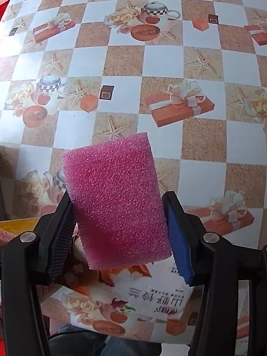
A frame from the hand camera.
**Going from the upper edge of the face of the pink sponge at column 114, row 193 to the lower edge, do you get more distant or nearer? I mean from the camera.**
More distant

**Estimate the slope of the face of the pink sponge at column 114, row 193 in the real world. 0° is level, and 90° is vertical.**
11°

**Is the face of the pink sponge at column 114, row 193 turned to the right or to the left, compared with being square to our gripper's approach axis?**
To the left

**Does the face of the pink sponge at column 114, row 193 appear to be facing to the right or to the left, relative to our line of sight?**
To the left

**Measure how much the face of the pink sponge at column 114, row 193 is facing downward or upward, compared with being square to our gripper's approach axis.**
17° upward

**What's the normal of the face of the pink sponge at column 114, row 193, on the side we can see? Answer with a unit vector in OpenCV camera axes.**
[-0.08, 0.13, -0.99]

